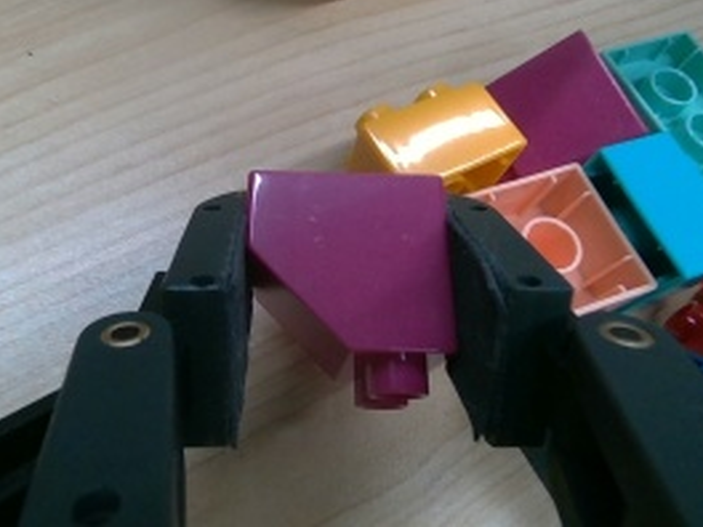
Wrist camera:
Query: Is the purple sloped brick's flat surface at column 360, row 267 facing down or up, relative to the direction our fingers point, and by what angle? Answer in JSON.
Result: {"direction": "up", "degrees": 36}
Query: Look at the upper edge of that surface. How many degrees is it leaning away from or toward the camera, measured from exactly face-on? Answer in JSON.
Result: {"direction": "away", "degrees": 13}
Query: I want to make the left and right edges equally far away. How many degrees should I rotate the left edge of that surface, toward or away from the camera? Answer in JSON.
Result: {"turn": "away", "degrees": 6}
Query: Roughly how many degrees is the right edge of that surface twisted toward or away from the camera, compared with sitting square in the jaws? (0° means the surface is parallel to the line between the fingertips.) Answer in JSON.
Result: {"direction": "toward", "degrees": 2}
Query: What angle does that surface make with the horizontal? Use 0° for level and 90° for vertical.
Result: 11 deg
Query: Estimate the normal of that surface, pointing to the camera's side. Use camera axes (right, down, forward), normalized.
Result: [0.08, -0.23, -0.97]
